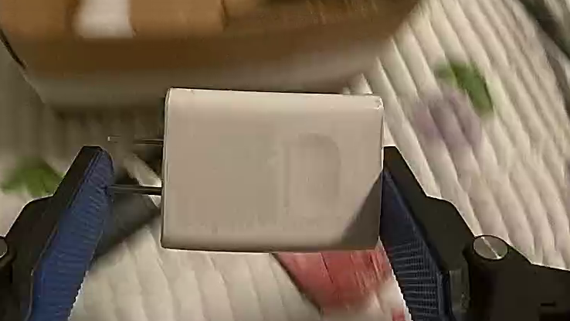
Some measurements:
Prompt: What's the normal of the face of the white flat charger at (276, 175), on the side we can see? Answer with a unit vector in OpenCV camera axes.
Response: (0.14, 0.02, -0.99)

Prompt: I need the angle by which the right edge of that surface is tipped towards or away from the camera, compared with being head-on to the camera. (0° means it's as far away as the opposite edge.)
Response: Away by 7°

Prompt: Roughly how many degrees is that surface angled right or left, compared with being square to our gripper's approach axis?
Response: Right by 2°

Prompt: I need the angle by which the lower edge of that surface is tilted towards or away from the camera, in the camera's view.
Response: Away by 3°

